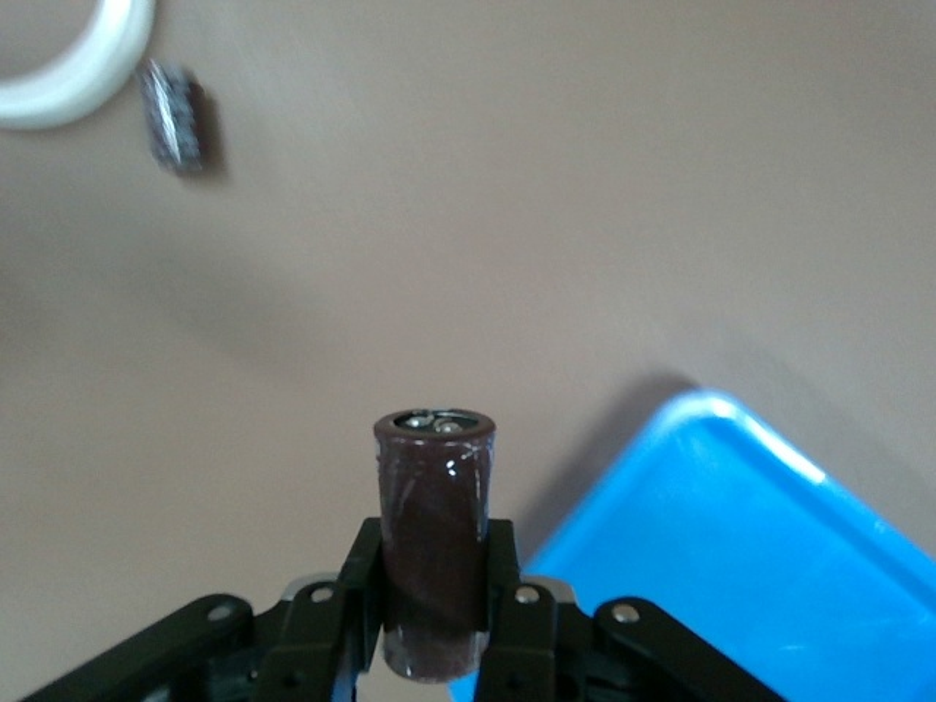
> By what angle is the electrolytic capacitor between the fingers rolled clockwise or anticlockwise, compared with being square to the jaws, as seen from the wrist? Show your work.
Ends: lower (442, 682); upper (426, 409)
Axis, upper to lower (right, down, forward): [0.05, 0.99, 0.09]
Fingers: [0.01, -0.08, 1.00]
Result: Anticlockwise by 2°
